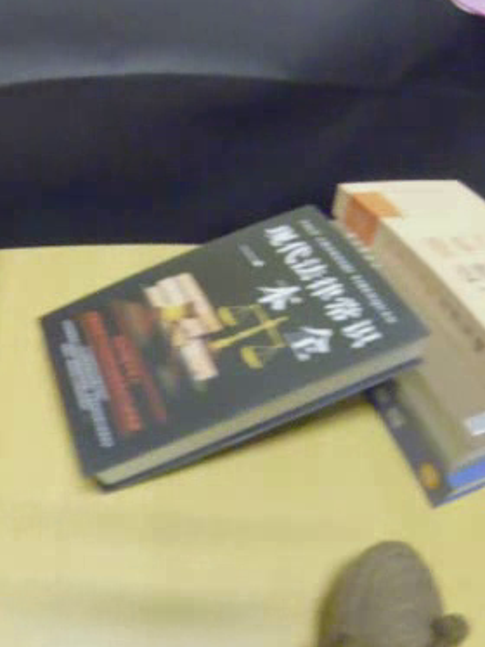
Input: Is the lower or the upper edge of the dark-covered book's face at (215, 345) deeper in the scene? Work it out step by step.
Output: Normal (right, down, forward): (-0.19, -0.58, -0.79)
Result: upper
